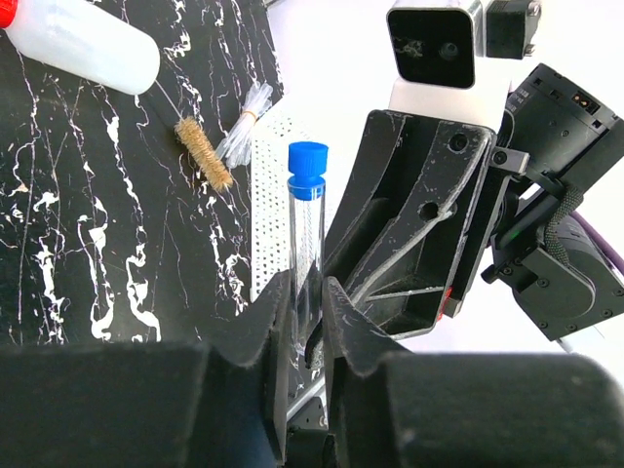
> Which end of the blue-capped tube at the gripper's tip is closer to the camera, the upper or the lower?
upper
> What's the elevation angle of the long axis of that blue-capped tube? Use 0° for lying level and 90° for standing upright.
25°
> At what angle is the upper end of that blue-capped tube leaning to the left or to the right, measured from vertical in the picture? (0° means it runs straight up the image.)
0°
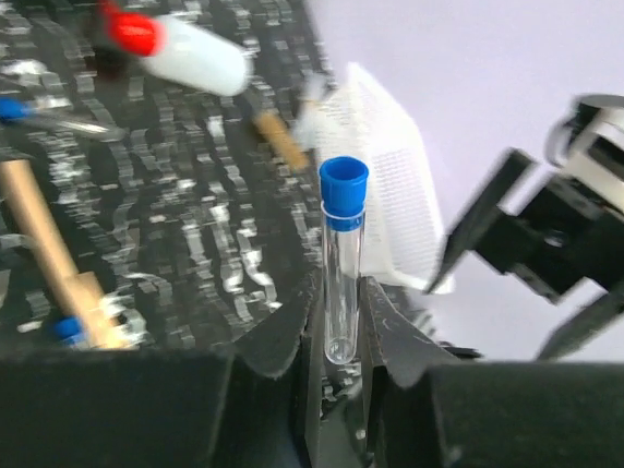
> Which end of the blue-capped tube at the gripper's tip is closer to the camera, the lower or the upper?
upper
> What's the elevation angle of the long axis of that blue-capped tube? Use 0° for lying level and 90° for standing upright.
33°
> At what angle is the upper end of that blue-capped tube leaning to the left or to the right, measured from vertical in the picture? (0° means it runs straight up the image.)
right by 1°
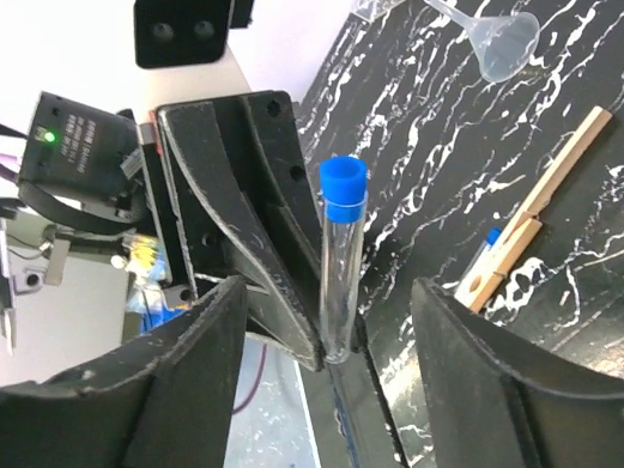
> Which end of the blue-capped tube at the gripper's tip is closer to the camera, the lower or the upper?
upper
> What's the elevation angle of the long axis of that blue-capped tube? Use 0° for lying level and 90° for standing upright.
28°
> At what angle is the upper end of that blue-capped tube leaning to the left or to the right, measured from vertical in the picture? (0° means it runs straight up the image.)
right by 3°
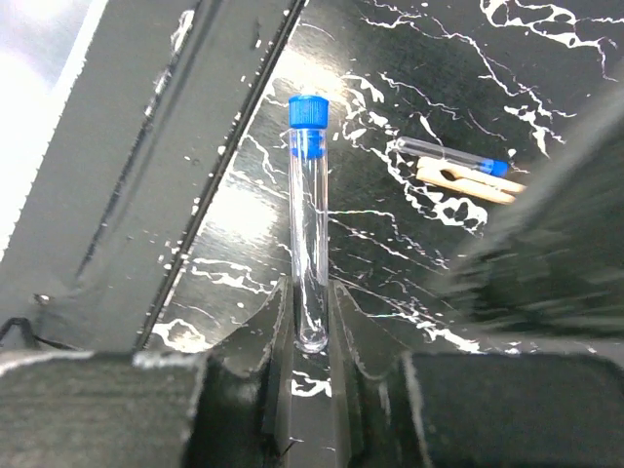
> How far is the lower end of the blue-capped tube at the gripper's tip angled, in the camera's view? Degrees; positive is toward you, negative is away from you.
-6
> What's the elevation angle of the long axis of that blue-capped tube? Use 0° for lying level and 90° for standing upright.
2°
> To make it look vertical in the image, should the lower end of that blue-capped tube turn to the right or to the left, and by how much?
turn it left by 1°
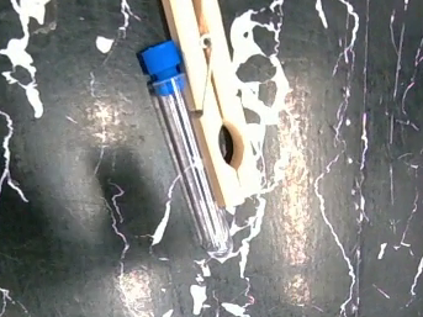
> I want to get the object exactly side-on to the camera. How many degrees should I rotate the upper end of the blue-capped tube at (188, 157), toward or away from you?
turn it away from me by 16°
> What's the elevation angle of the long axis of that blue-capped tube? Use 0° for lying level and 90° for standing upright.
5°
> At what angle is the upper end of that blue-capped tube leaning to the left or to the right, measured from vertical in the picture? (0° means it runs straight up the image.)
left by 18°
